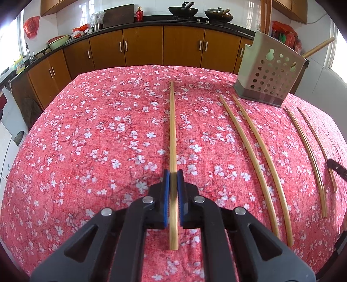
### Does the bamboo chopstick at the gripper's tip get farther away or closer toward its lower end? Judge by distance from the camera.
Closer

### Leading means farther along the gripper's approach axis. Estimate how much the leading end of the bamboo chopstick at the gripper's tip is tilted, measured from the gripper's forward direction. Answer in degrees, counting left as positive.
1

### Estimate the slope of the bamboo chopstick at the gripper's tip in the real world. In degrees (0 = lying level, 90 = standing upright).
1 degree

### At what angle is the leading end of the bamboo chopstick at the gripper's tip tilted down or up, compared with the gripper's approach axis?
36 degrees up

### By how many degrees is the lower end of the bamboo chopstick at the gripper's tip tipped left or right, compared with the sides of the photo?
1 degree right

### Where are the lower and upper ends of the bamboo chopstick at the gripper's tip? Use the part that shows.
(174, 250) and (171, 80)

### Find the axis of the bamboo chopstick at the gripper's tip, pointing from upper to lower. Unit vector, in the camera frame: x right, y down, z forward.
x=0.01, y=0.78, z=-0.63

